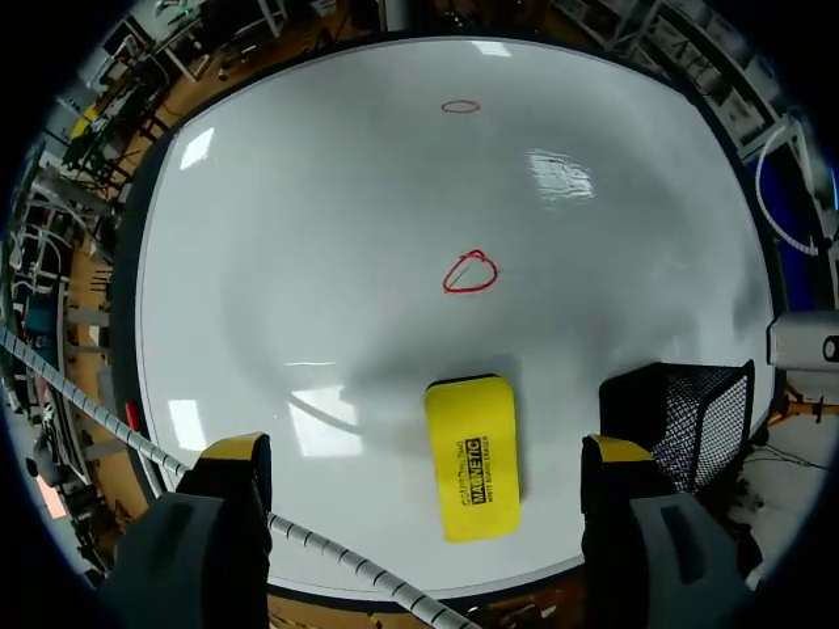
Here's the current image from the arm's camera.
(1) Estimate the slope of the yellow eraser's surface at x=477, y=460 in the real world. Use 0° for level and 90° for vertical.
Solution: 1°
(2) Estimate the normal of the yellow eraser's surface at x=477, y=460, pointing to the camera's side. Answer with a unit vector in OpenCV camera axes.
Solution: (-0.06, -0.12, -0.99)
